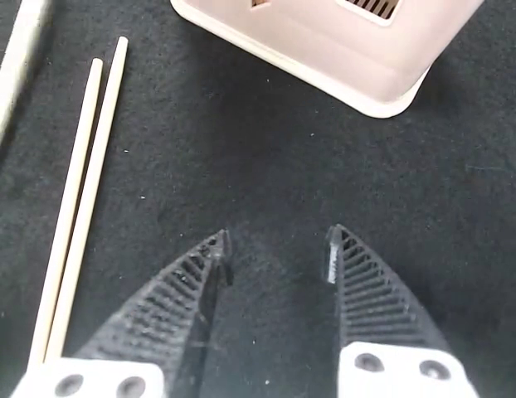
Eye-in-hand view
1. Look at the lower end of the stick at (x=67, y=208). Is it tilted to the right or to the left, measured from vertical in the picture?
left
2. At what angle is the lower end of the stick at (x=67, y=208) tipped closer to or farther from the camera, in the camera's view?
closer by 12°
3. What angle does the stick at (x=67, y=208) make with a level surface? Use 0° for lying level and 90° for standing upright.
1°
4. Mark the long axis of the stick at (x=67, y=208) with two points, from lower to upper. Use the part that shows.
(x=34, y=370) and (x=99, y=59)
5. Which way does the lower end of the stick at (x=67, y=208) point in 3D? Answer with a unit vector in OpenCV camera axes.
[-0.07, 0.96, -0.26]
